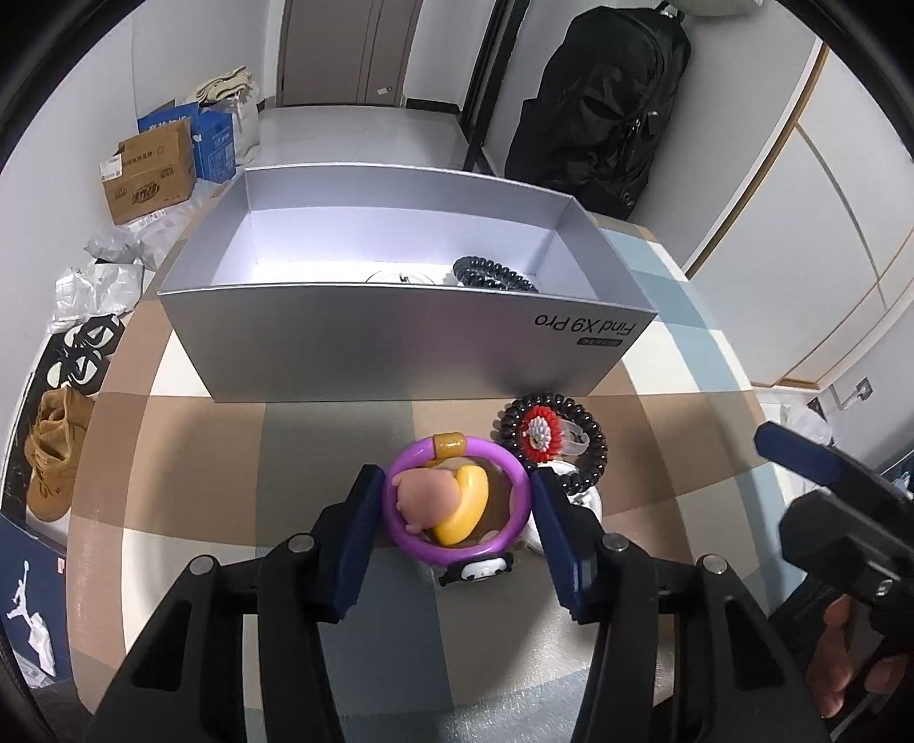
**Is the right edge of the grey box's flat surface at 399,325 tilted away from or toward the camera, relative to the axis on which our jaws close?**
Away

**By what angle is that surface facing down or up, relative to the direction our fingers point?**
Down by 42 degrees

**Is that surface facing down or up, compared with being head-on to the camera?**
Down

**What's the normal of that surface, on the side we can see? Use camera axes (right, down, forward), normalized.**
x=0.16, y=0.81, z=-0.57

